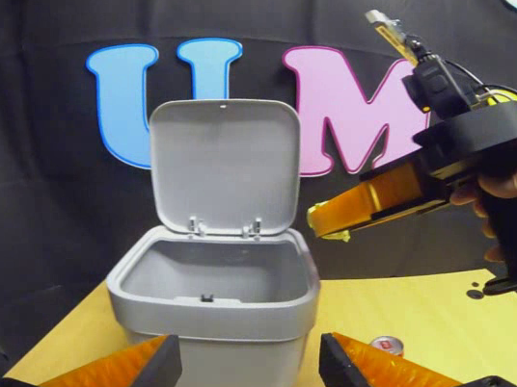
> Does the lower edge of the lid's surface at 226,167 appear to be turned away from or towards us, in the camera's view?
Away from us
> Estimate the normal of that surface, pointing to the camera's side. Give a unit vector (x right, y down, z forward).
x=0.02, y=0.34, z=-0.94
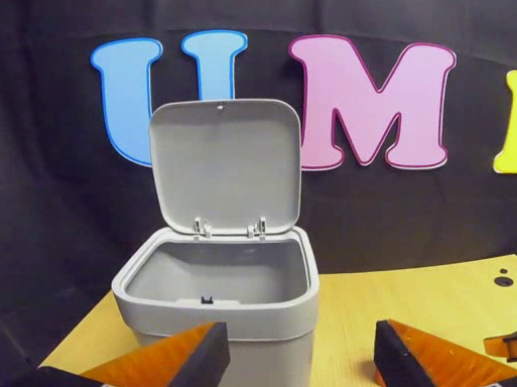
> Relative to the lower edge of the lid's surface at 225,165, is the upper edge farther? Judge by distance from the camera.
No
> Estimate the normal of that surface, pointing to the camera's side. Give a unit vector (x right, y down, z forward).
x=-0.03, y=0.38, z=-0.93
